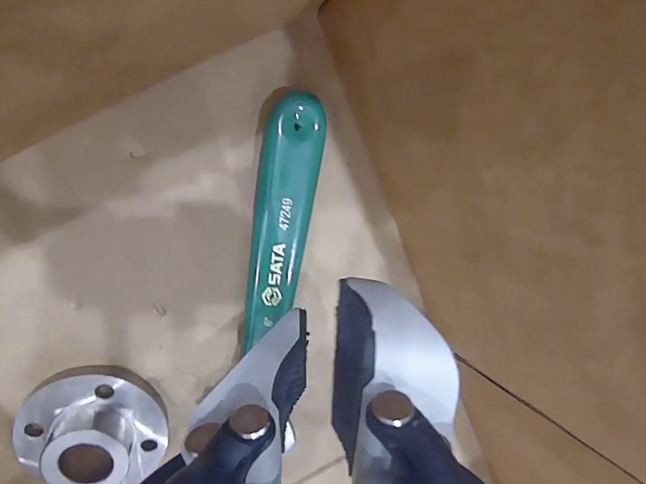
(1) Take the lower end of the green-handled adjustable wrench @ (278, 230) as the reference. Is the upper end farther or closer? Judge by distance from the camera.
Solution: Closer.
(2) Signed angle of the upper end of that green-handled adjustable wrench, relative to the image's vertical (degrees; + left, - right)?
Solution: -10
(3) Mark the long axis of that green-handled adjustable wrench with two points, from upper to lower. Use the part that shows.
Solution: (304, 92) and (254, 358)
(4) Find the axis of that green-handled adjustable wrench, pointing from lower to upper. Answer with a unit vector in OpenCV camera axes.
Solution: x=0.21, y=-0.97, z=-0.13
